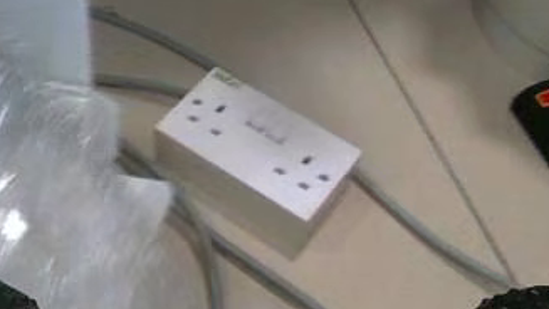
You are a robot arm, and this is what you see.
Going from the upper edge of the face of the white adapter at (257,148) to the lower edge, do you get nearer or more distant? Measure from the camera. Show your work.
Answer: Normal (right, down, forward): x=0.12, y=-0.60, z=-0.79
Result: nearer
